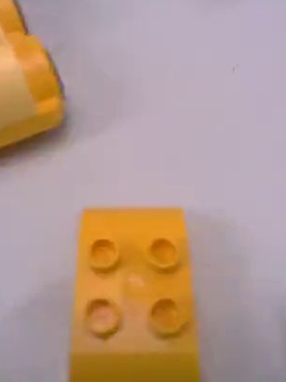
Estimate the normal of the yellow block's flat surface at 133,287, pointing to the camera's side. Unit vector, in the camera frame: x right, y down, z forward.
[0.02, -0.54, -0.84]
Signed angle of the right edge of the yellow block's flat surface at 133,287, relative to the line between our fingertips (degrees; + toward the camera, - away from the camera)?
1
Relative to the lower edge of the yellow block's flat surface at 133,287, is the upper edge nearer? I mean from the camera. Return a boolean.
false
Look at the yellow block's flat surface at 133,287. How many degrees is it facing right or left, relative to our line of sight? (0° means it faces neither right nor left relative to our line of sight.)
0 degrees
